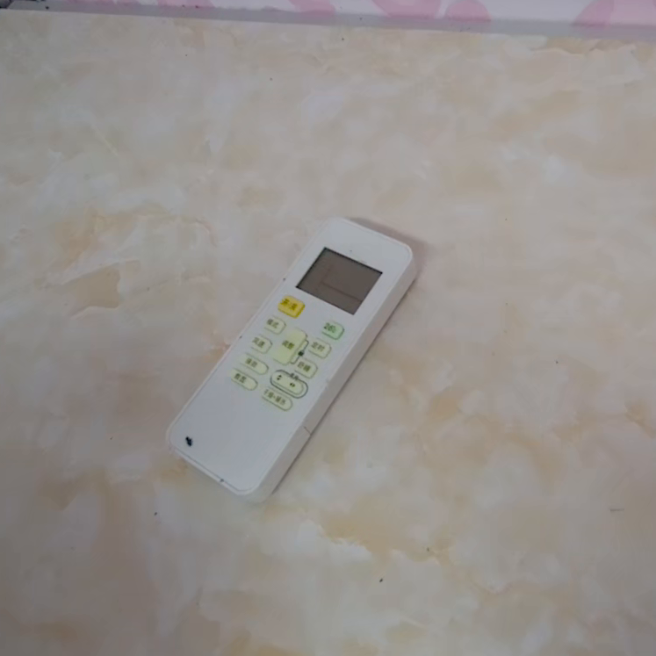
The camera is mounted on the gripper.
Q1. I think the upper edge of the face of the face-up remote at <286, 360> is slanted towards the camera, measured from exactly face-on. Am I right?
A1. no

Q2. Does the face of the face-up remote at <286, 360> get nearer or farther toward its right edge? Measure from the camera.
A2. nearer

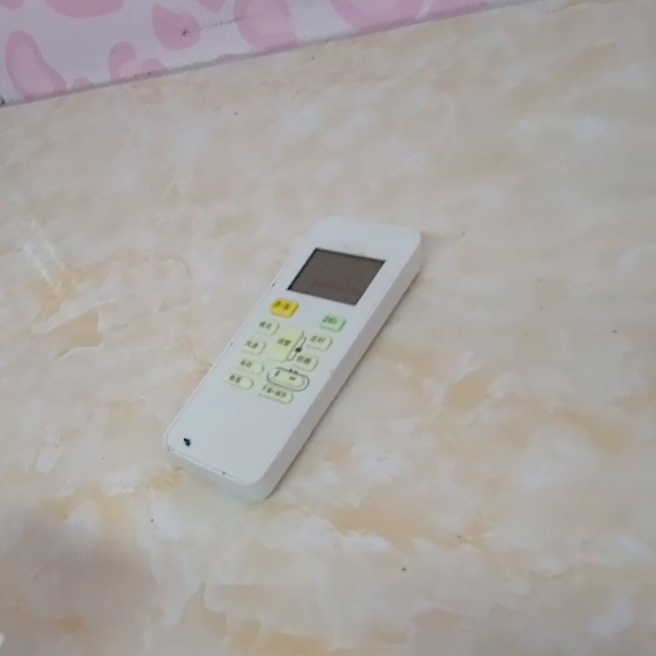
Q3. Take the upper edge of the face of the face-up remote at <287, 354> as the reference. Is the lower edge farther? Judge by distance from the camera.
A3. no

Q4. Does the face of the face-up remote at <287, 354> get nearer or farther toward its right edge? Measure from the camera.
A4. nearer

